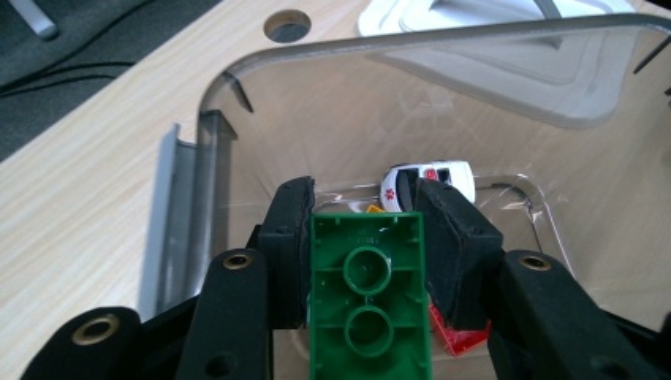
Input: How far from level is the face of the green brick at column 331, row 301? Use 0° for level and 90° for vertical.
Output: 5°.
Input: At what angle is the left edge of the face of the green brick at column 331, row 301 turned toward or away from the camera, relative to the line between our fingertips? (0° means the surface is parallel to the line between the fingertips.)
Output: 2° toward.
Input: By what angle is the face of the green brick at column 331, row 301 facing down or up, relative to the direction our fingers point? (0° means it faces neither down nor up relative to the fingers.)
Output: 39° up.
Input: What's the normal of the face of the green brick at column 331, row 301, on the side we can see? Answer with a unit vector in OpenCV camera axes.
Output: (0.03, -0.37, -0.93)
